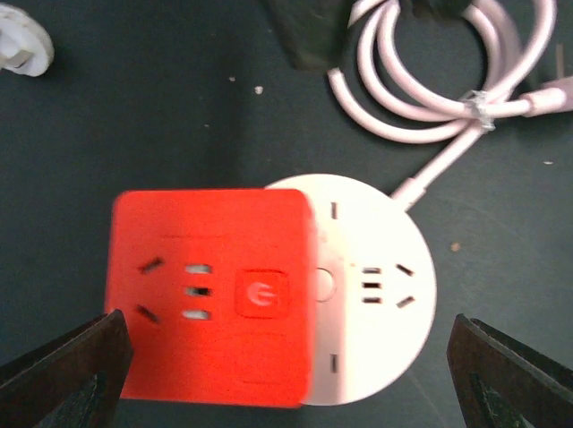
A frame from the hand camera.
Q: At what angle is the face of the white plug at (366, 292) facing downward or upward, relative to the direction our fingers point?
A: 35° upward
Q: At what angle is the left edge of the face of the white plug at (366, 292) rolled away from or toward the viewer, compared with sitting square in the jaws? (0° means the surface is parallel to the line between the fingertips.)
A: 2° away from the viewer
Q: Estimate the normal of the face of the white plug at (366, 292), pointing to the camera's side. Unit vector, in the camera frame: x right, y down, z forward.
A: x=-0.06, y=-0.17, z=-0.98
